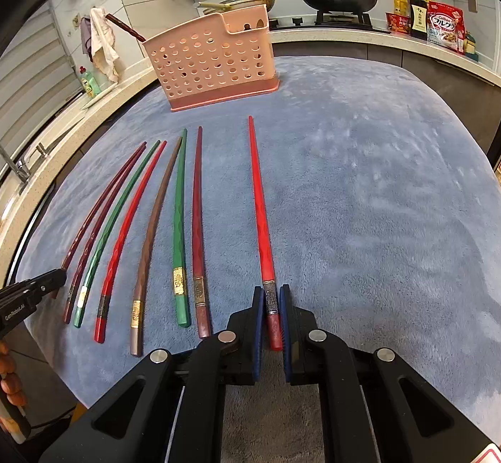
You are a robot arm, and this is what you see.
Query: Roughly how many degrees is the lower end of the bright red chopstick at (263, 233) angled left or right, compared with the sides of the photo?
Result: 7 deg right.
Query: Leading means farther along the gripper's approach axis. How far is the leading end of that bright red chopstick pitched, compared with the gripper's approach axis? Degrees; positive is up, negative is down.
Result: 43
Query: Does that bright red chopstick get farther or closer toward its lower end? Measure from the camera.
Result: Closer.
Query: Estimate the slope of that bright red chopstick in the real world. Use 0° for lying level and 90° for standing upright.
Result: 0 deg.
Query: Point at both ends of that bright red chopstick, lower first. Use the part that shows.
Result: (278, 351) and (250, 115)
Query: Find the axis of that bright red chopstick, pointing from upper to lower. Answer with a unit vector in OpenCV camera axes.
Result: x=0.07, y=0.82, z=-0.56
